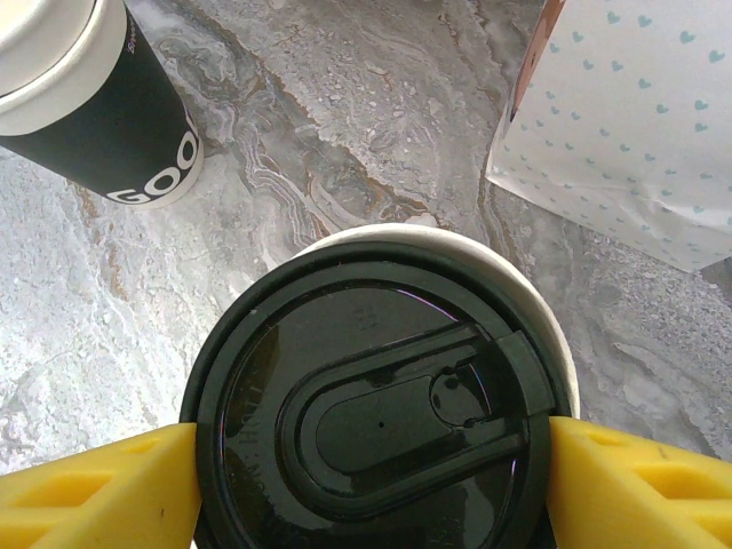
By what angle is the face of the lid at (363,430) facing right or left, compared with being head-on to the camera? Left by 6 deg
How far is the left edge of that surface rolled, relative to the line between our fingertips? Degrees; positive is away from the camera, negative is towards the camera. 5
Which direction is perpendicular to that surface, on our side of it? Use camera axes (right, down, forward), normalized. [-0.10, -0.28, -0.96]
